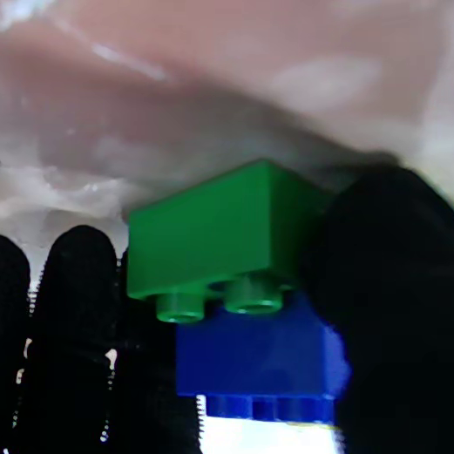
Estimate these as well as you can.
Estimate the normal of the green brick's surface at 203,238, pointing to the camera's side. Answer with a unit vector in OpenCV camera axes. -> x=-0.53, y=-0.22, z=-0.82
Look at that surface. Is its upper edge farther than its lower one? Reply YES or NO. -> YES
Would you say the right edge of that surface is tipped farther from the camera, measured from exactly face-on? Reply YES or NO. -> NO
